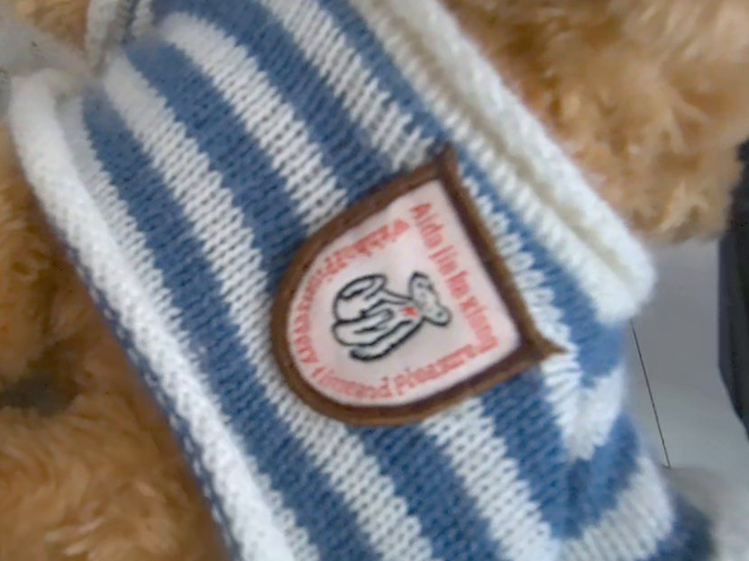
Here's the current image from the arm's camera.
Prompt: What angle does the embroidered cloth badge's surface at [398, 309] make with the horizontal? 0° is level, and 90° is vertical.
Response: 52 deg.

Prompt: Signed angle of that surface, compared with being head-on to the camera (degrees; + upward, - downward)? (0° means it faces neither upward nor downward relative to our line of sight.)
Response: 0

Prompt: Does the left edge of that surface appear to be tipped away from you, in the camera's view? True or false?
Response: False.

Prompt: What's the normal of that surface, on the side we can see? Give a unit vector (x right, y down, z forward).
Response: (0.19, -0.04, -0.98)

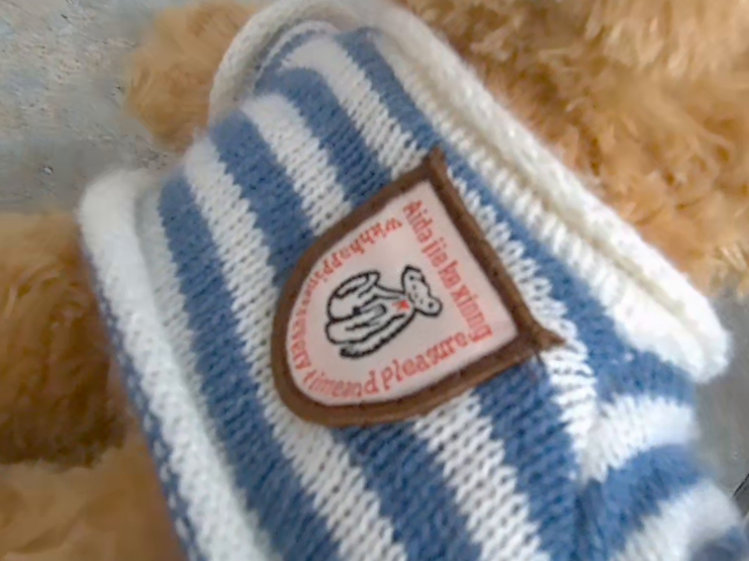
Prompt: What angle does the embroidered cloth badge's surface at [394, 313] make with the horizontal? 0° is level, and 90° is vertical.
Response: 51 deg.

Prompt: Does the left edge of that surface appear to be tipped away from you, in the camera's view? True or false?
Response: True.

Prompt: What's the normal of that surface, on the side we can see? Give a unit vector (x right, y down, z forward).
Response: (-0.24, -0.48, -0.85)

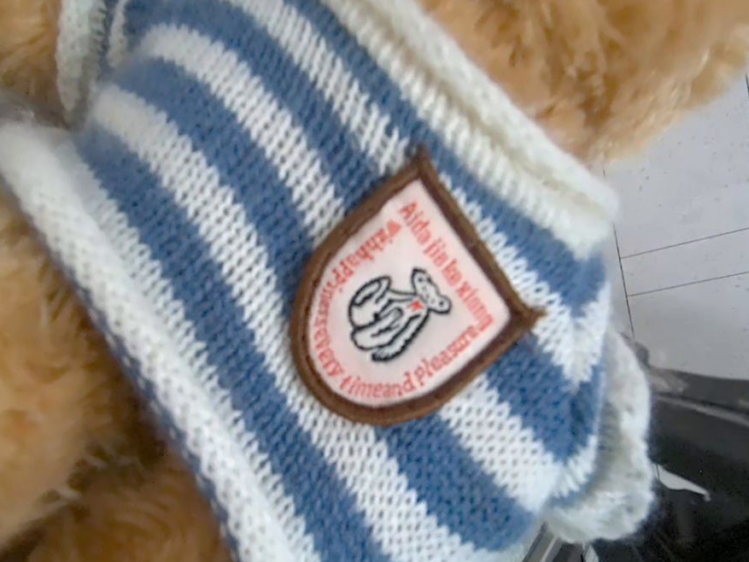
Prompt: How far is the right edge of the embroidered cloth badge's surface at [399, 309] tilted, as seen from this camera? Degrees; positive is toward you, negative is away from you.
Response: -17

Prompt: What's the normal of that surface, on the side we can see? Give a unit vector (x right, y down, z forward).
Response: (0.25, -0.12, -0.96)

